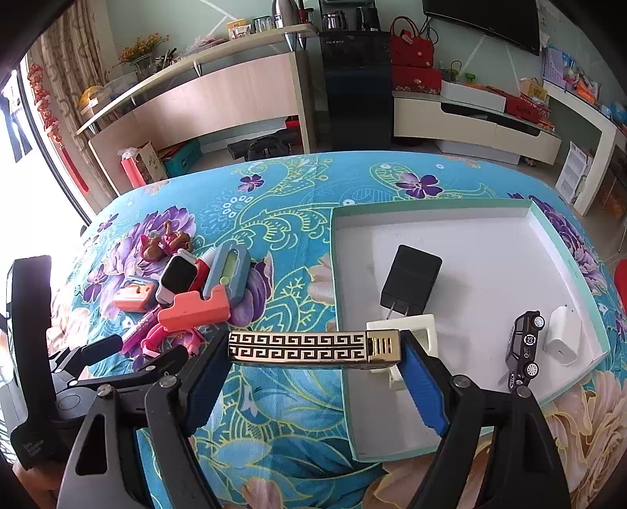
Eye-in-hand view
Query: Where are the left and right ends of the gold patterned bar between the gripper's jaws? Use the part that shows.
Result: 228,346 and 400,348
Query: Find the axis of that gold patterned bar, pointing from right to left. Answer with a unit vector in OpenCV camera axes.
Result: (-1.00, 0.01, 0.05)
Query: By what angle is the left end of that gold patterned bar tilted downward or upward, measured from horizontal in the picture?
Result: 1° upward
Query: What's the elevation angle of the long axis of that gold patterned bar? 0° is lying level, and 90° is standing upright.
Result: 5°
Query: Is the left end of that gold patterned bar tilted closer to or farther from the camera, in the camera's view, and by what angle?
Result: 3° farther from the camera
